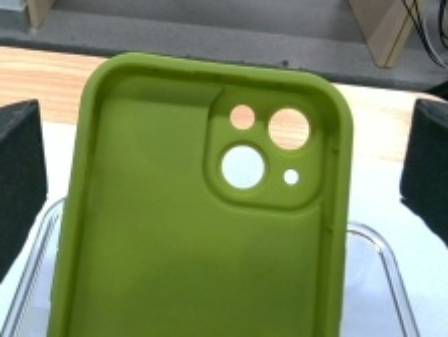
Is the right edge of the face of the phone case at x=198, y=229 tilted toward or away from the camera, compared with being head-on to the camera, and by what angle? 5 degrees away from the camera
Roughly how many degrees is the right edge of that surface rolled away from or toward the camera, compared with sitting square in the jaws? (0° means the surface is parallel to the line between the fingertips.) 3 degrees away from the camera
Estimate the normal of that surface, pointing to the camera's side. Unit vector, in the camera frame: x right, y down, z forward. [0.14, 0.00, -0.99]
